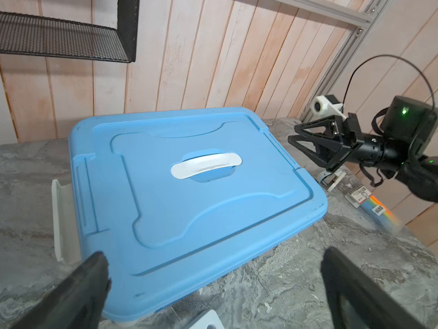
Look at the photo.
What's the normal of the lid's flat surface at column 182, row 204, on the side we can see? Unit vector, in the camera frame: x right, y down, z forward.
[0.30, -0.67, -0.68]
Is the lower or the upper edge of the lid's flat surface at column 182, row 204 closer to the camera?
the lower edge
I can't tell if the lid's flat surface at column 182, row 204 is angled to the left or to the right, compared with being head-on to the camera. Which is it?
to the right
